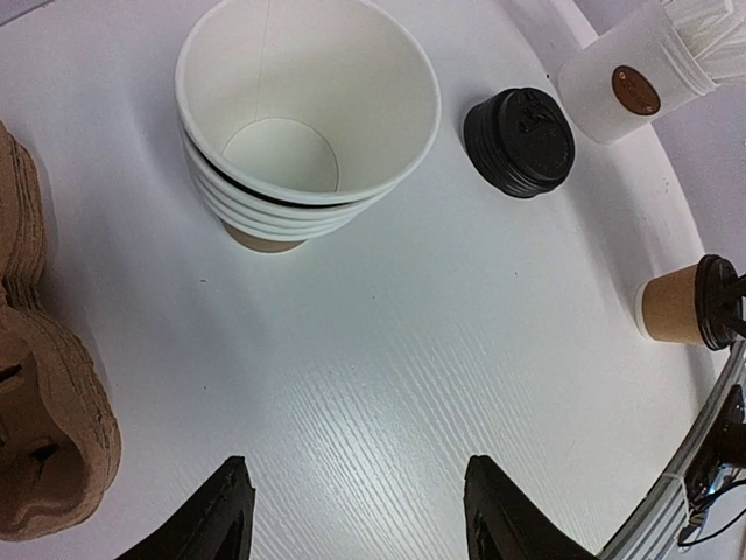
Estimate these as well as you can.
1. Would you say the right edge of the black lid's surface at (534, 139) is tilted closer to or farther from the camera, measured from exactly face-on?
farther
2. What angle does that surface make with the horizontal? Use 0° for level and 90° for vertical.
5°
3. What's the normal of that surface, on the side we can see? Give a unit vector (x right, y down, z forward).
[0.31, -0.06, -0.95]
